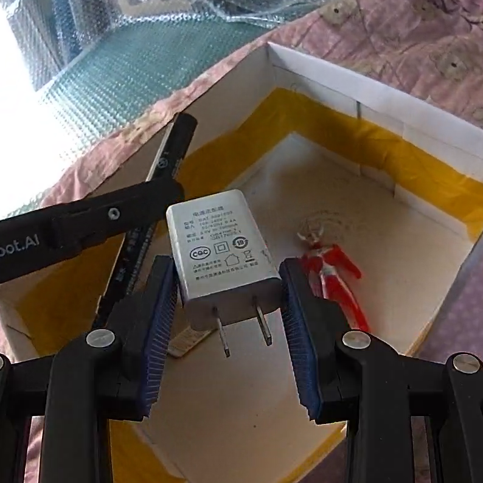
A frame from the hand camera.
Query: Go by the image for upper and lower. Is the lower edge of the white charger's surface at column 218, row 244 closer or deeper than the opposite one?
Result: Closer
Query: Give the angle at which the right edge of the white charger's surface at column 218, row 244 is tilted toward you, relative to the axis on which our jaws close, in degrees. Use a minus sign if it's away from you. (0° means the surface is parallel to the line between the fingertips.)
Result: 7
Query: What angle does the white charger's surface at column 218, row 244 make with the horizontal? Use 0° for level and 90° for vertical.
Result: 16 degrees
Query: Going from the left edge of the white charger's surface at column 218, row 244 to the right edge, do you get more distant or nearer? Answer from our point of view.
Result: Nearer
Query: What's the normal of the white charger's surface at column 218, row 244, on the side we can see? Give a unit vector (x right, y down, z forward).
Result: (-0.09, -0.65, -0.75)
